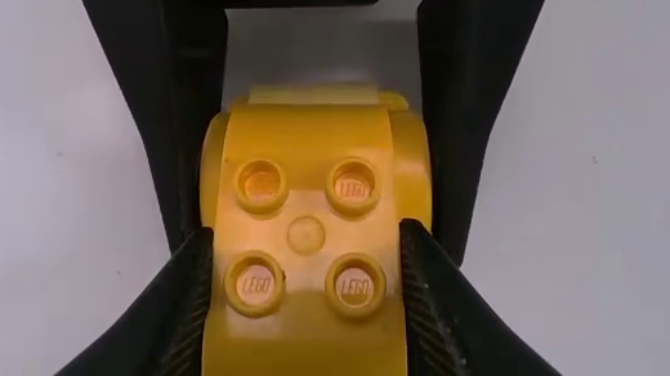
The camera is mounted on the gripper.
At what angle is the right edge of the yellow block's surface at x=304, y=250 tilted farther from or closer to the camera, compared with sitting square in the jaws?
2° closer
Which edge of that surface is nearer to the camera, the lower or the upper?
Lower
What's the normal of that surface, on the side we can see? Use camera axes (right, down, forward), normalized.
x=0.01, y=-0.28, z=-0.96
